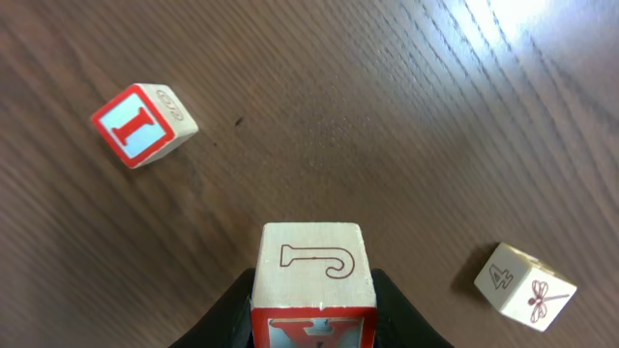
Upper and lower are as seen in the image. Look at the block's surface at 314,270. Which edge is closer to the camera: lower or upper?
the lower edge

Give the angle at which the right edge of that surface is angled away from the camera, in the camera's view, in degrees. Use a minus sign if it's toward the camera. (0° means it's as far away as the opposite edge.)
2

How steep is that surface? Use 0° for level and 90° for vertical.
71 deg

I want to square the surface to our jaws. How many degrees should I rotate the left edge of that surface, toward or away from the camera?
turn it 1 deg away from the camera

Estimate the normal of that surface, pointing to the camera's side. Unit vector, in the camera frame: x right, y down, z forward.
x=0.02, y=-0.84, z=-0.55

